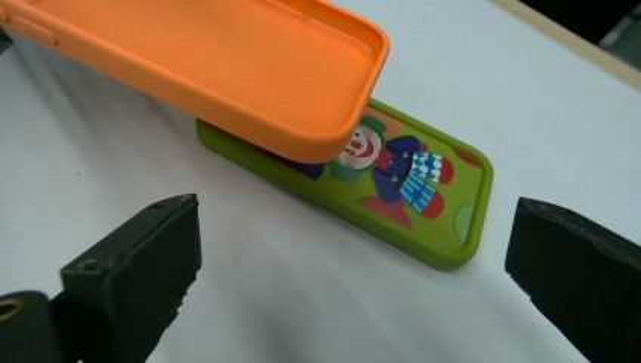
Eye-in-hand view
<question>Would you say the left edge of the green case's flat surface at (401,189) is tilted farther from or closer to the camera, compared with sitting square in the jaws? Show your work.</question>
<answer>Normal (right, down, forward): (0.17, -0.54, -0.82)
Line between the fingertips: (1.00, 0.01, 0.01)
Result: Closer.</answer>
